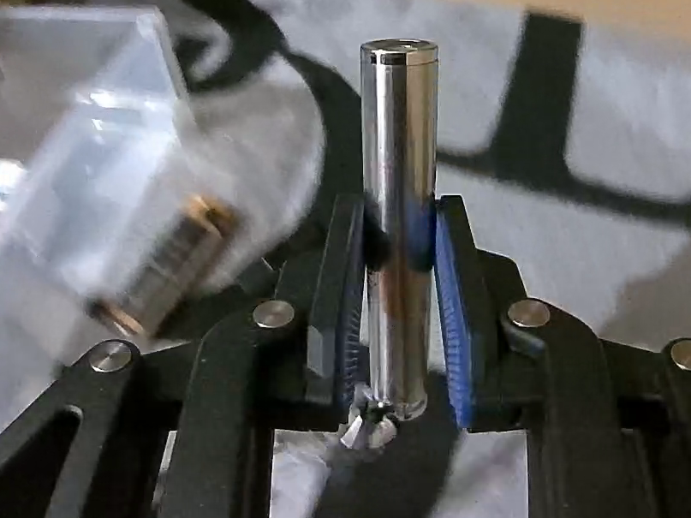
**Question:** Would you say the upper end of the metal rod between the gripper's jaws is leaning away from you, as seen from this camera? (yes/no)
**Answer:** No.

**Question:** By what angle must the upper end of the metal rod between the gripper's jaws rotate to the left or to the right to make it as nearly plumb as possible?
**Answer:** Turn it left by 4 degrees.

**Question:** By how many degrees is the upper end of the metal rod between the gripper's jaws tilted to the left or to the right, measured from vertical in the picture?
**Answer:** Right by 1 degree.

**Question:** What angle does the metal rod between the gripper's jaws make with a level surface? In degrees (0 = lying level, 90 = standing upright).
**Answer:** 57 degrees.

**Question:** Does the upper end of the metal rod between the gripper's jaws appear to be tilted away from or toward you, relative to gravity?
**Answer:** Away.

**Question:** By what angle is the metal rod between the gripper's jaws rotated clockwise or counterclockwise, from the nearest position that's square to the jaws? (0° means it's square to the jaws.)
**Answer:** 0 degrees.

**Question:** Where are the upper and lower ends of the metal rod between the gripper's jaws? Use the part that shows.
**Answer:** (400, 39) and (396, 419)

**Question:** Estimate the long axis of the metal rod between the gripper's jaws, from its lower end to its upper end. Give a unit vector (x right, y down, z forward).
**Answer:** (-0.02, -0.89, -0.45)

